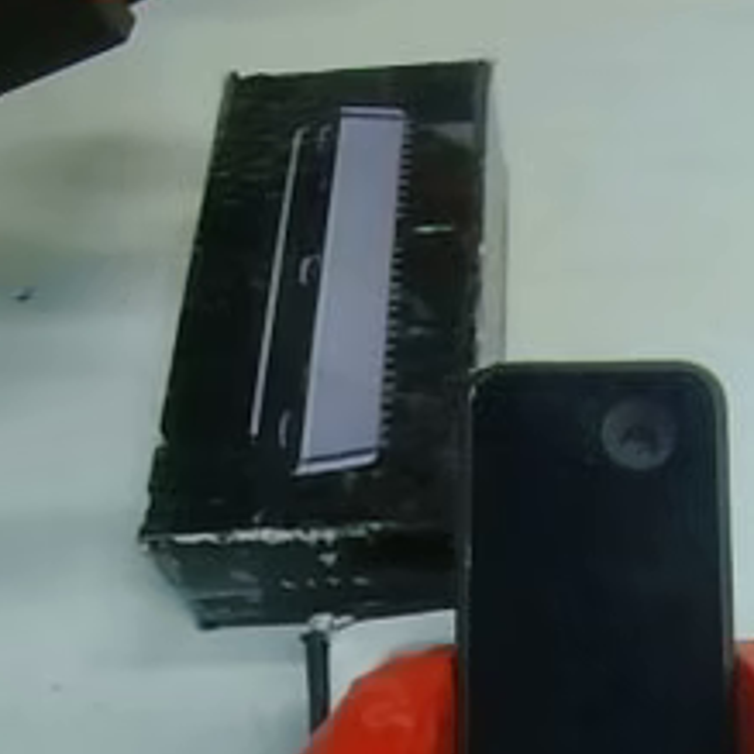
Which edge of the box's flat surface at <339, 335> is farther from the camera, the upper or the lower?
the upper edge
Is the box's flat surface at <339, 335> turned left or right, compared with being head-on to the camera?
left
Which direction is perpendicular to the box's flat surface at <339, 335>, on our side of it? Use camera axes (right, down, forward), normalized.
[-0.19, -0.69, -0.69]
